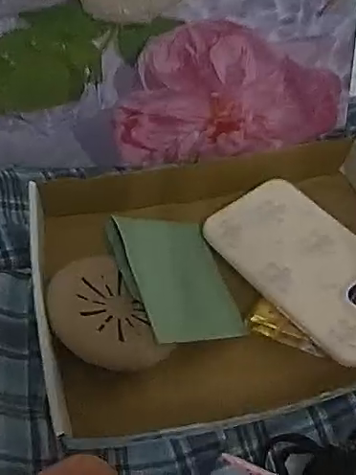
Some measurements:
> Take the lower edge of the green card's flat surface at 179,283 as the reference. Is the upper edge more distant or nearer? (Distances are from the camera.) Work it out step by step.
Normal (right, down, forward): (0.53, -0.55, -0.65)
Result: More distant
